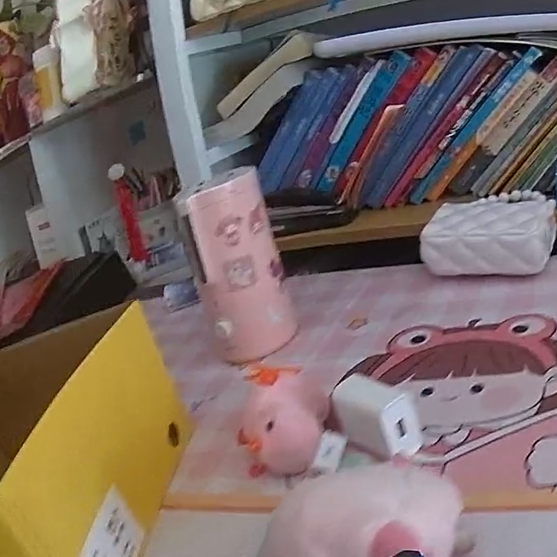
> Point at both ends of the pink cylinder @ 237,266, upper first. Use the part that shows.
216,175 and 263,357
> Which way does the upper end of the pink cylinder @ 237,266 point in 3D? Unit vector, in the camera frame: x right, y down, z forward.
(-0.26, -0.92, -0.29)
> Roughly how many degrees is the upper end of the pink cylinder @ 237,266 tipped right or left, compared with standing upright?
Right by 2 deg
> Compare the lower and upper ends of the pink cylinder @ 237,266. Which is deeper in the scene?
Lower
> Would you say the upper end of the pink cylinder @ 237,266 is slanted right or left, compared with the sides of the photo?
Left
